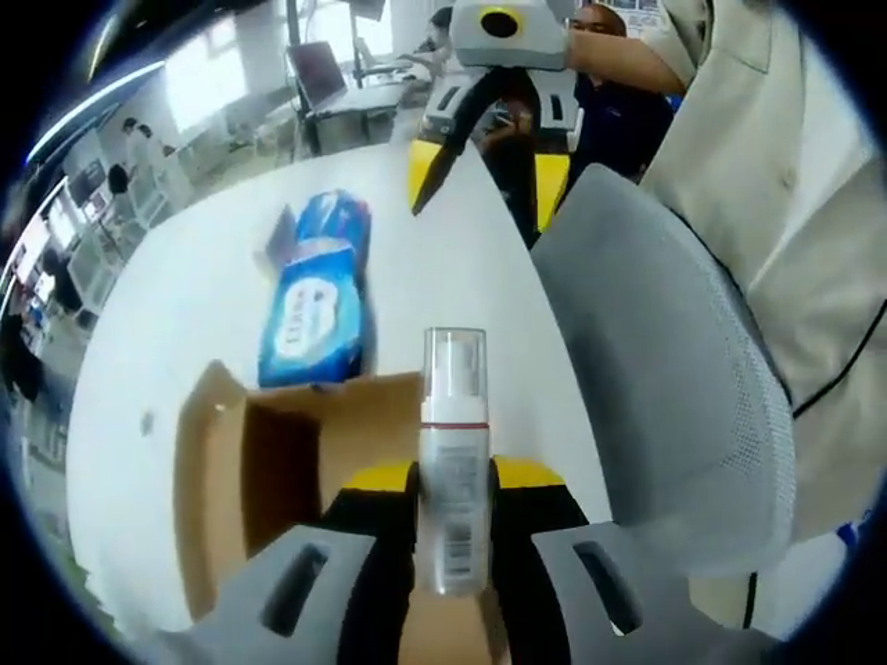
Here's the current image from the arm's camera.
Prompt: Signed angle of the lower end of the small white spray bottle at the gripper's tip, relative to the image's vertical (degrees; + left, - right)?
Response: 0

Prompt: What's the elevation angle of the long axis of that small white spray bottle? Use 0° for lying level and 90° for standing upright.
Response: 8 degrees

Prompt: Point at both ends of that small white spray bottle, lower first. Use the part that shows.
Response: (452, 595) and (455, 328)

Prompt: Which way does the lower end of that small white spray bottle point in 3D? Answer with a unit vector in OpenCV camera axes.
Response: x=-0.02, y=0.91, z=-0.42

